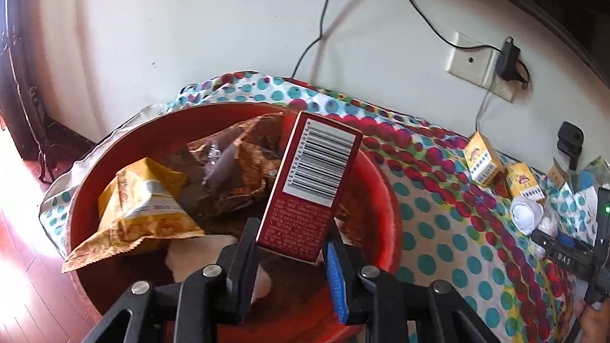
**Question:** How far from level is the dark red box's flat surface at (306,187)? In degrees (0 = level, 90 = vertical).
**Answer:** 56 deg

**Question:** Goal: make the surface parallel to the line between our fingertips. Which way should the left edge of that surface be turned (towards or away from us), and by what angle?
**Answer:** turn it 2 deg towards us

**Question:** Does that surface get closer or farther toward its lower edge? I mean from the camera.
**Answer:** farther

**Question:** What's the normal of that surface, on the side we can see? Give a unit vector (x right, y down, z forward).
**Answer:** x=0.03, y=0.13, z=-0.99

